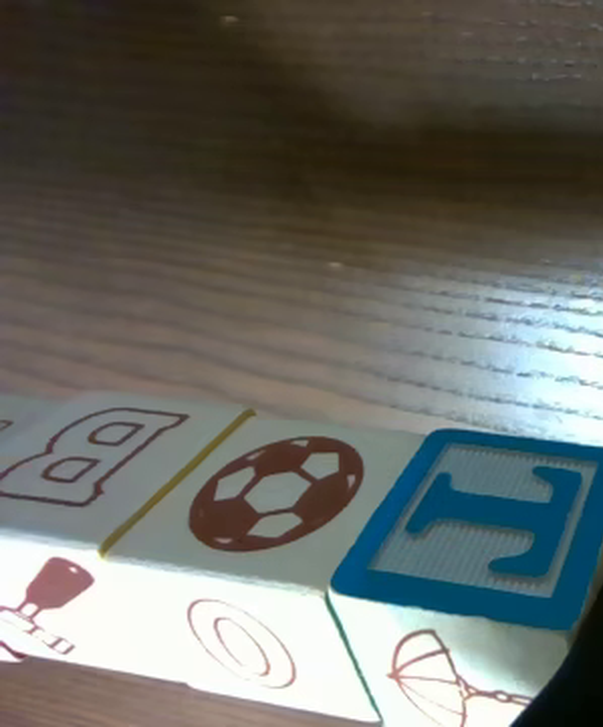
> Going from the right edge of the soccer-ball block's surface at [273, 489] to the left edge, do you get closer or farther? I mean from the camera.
farther
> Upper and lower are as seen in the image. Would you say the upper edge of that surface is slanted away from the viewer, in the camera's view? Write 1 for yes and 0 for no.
1
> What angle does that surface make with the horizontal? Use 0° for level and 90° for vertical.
79°
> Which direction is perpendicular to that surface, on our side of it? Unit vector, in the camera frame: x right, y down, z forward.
x=-0.31, y=-0.82, z=-0.48
